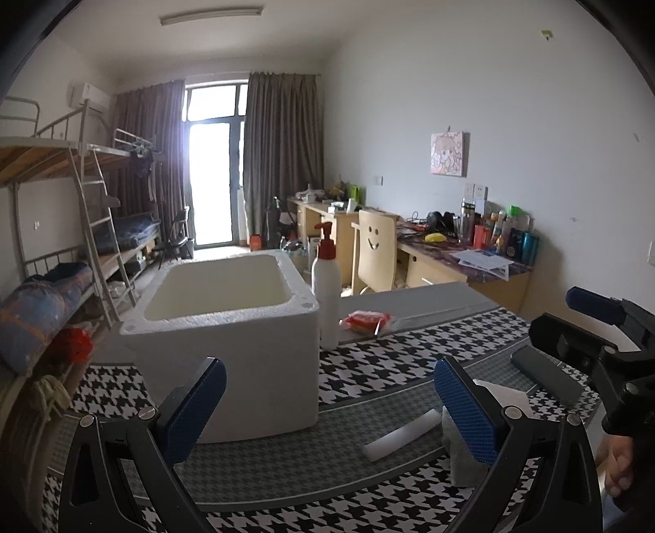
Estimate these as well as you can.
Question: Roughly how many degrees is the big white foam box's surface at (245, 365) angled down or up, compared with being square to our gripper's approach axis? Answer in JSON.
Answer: {"direction": "down", "degrees": 10}

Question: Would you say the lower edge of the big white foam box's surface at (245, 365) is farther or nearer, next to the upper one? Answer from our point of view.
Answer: farther

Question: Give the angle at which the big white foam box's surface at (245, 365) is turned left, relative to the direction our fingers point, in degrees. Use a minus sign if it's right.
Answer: -20

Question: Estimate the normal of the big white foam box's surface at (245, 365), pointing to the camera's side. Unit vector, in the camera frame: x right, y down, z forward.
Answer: x=0.34, y=0.34, z=-0.88

